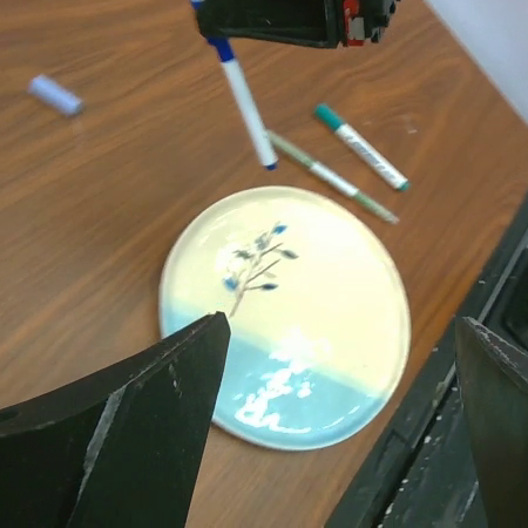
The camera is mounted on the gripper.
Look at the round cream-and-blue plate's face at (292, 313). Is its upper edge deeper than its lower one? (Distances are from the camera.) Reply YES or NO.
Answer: YES
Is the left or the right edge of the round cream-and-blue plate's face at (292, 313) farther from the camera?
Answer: right
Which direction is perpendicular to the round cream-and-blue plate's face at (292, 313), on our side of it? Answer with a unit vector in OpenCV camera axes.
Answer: (0.35, -0.33, -0.88)
